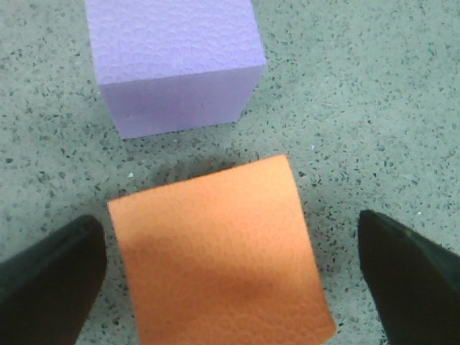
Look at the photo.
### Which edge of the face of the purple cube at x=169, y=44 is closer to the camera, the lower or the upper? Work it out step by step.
Normal (right, down, forward): (0.15, -0.22, -0.96)
Result: The lower edge

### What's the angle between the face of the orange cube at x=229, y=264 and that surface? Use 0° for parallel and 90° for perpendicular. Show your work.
Normal (right, down, forward): (0.12, -0.24, -0.96)
Other normal: (0.15, -0.22, -0.96)
Result: 2°

